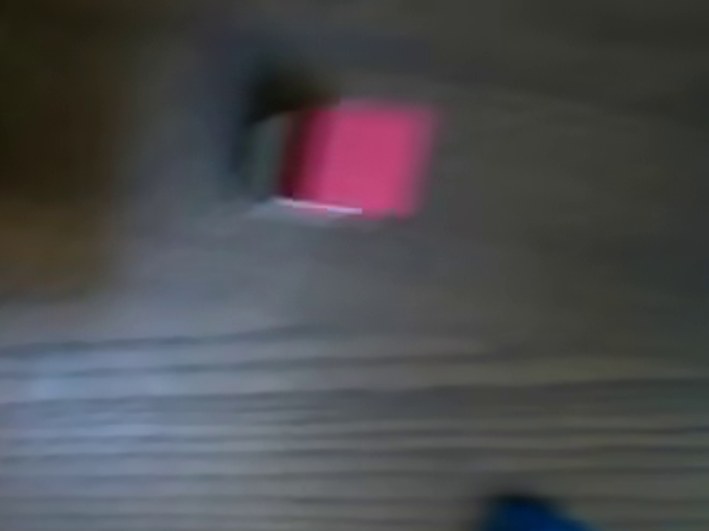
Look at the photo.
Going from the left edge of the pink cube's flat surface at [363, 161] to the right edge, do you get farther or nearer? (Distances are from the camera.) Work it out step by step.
Normal (right, down, forward): (0.42, 0.10, -0.90)
Result: farther

